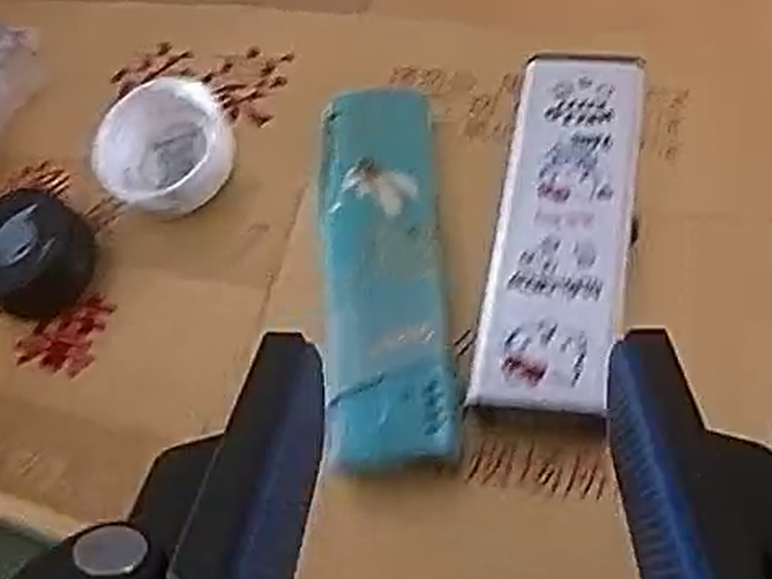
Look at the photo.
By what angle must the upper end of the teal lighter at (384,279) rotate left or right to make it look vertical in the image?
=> Turn it 4 deg right.
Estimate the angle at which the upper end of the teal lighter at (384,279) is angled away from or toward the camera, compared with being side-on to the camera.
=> 30 deg away from the camera.
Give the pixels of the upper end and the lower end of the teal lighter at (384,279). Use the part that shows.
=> (373,88) and (398,469)
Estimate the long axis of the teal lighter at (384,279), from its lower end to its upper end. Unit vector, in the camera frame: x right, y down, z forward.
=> x=-0.06, y=-0.88, z=0.48
